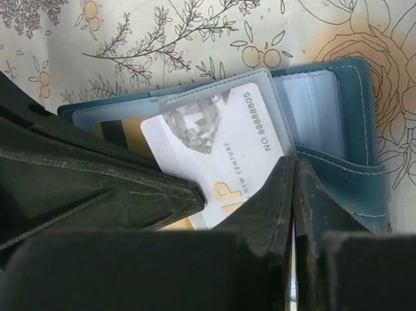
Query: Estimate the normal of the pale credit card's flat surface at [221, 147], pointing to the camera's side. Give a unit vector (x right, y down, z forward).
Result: [-0.43, 0.29, -0.85]
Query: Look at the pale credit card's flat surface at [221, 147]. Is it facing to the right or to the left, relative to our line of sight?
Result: Left.
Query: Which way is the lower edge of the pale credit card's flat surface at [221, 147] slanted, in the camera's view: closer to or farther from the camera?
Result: Farther.
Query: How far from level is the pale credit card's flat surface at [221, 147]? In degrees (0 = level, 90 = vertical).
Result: 13 degrees.
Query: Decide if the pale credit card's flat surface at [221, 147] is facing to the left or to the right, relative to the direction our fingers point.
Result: Left.
